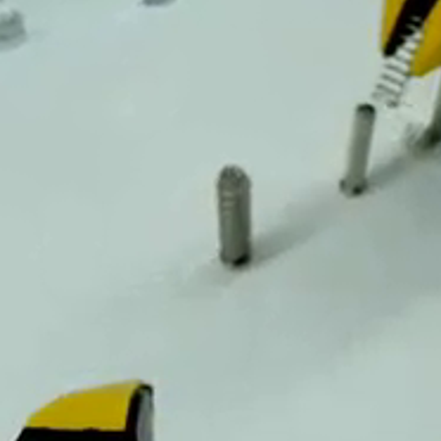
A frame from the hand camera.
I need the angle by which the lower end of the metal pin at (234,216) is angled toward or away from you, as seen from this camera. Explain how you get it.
Ends: lower (236,266); upper (234,167)
Axis, upper to lower (right, down, forward): (0.03, 0.72, 0.69)
Result: 44° away
